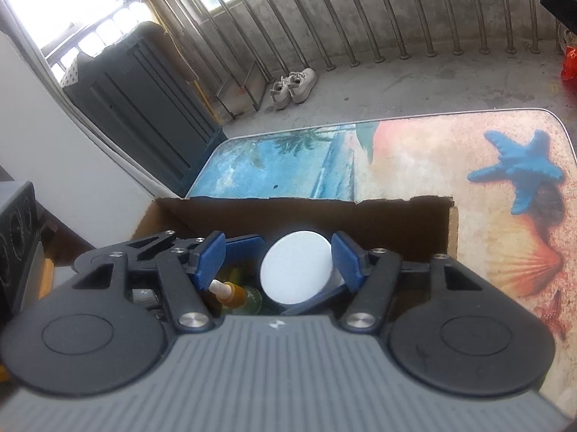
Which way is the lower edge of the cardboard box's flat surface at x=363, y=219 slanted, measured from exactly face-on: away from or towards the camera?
away

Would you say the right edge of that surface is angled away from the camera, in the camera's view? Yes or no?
no

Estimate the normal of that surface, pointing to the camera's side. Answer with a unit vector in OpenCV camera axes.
x=-0.46, y=0.59, z=-0.66

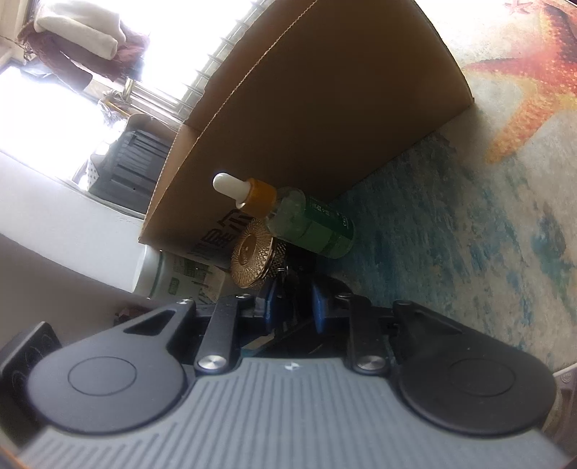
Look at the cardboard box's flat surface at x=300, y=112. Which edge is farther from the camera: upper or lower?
lower

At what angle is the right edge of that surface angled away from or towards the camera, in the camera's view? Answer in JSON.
{"direction": "away", "degrees": 7}

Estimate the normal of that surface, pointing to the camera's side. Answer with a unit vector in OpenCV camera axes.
x=0.07, y=0.86, z=-0.51

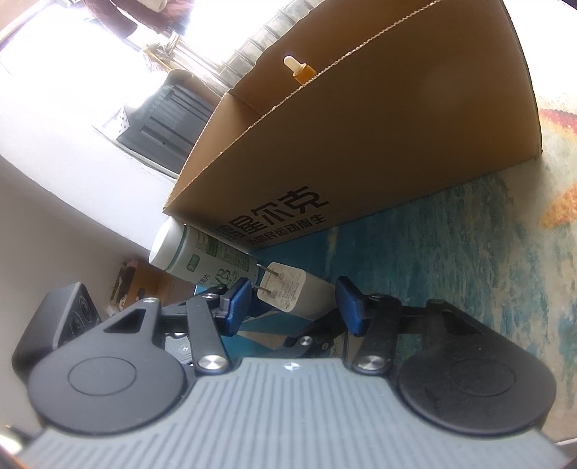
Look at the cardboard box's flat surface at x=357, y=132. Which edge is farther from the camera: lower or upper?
lower

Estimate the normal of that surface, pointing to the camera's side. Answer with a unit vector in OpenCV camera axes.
x=-0.14, y=0.90, z=-0.42

